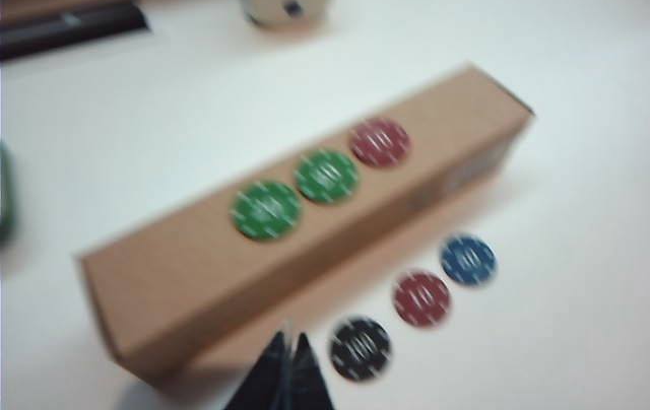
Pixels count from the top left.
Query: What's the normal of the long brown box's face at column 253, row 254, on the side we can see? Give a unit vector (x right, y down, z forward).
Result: (0.05, -0.51, -0.86)
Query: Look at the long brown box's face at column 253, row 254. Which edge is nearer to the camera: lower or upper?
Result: the lower edge
